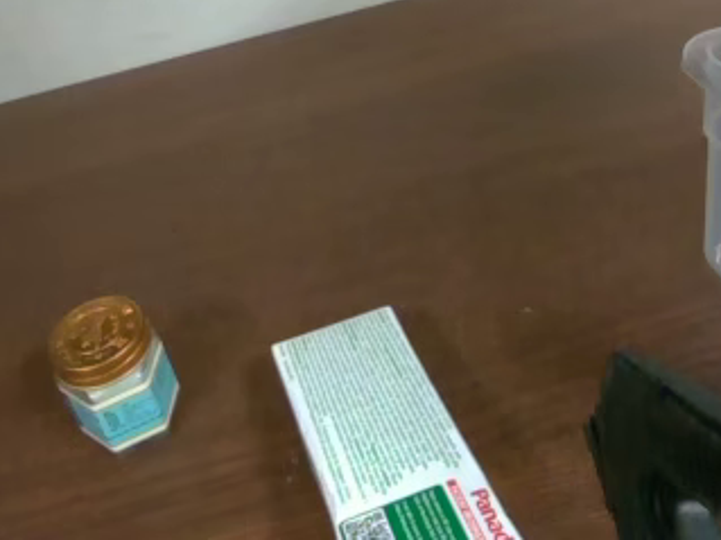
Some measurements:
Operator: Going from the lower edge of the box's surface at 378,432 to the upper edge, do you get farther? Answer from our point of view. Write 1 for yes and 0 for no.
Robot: 1
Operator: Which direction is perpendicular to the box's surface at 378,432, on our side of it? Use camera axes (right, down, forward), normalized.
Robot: (-0.15, -0.76, -0.63)
